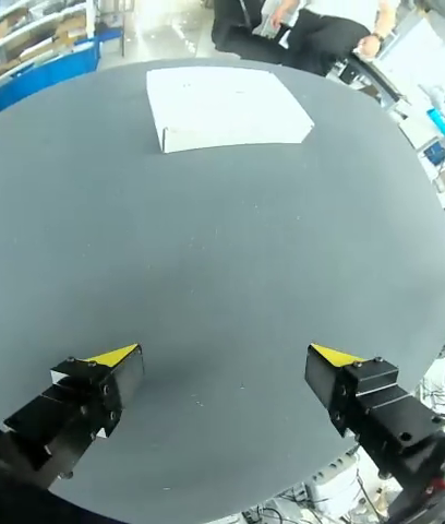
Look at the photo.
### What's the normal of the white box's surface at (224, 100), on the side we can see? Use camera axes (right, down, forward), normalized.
[0.21, -0.24, -0.95]

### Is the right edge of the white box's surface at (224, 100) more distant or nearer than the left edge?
More distant.

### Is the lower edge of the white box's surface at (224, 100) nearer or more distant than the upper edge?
Nearer.

